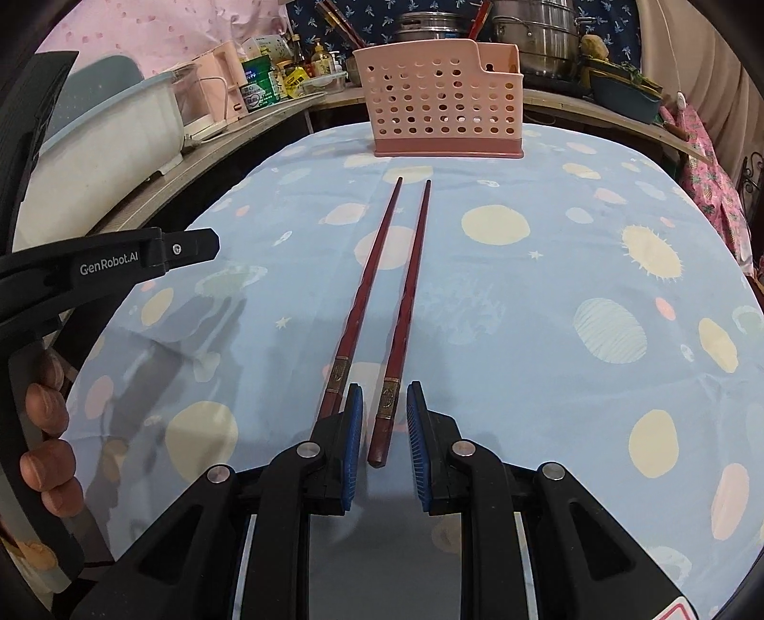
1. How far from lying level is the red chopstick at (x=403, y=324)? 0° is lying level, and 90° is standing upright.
0 deg
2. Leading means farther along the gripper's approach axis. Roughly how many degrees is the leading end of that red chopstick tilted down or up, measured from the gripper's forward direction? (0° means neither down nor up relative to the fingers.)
up by 38 deg
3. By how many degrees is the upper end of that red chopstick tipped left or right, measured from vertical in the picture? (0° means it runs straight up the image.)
right by 11 deg
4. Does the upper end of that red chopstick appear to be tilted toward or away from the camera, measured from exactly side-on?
away from the camera
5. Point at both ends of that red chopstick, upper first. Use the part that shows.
(x=428, y=180) and (x=374, y=467)
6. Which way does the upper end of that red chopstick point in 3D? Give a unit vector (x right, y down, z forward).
(0.19, -0.76, 0.62)
